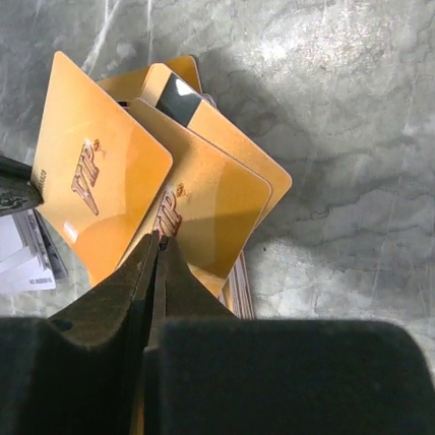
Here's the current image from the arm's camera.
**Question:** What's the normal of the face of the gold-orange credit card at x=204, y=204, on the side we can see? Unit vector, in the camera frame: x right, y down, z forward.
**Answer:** [-0.47, 0.35, -0.81]

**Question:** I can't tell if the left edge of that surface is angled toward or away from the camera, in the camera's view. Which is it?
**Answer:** away

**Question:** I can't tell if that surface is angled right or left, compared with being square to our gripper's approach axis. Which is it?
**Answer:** left

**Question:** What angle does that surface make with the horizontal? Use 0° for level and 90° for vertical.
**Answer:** 6 degrees

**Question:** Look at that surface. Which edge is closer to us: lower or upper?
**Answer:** upper

